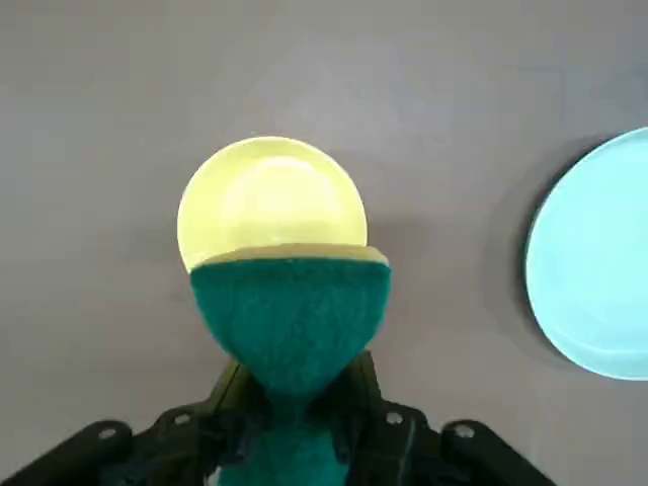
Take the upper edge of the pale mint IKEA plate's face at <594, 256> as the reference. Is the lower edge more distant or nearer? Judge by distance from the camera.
more distant
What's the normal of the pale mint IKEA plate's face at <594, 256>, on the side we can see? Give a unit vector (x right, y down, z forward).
(0.03, 0.14, -0.99)
